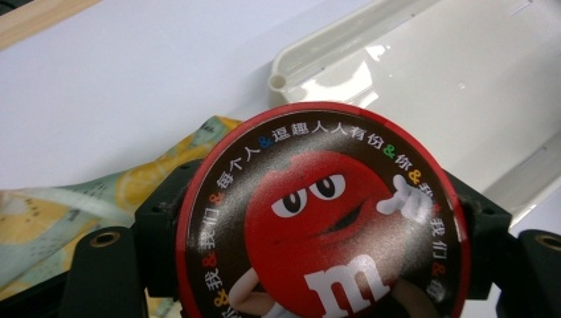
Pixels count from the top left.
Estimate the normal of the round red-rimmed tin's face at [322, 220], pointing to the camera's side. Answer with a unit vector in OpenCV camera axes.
x=0.03, y=-0.17, z=-0.99
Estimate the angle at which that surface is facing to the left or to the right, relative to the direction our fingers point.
To the right by 2 degrees.
